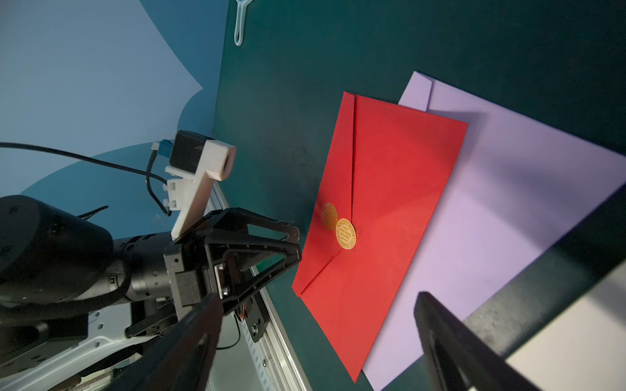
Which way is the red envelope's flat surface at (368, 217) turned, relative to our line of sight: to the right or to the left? left
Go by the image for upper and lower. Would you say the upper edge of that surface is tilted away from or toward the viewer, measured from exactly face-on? toward
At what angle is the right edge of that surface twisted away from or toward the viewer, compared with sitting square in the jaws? toward by 49 degrees
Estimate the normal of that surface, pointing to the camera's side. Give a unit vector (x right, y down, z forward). x=-0.76, y=0.09, z=-0.64
